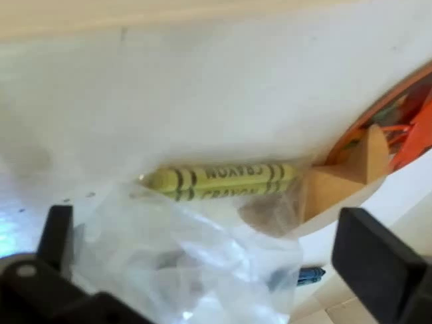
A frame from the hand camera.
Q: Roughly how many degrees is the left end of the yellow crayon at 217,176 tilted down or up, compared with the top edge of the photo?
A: 4 degrees down.
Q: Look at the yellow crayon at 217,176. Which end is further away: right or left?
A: The right end.
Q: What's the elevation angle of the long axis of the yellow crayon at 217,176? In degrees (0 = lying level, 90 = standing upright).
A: 0 degrees.
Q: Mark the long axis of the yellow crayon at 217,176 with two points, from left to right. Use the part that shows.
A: 143,181 and 296,170
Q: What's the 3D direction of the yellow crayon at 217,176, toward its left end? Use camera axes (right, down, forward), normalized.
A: [-0.70, 0.04, -0.72]
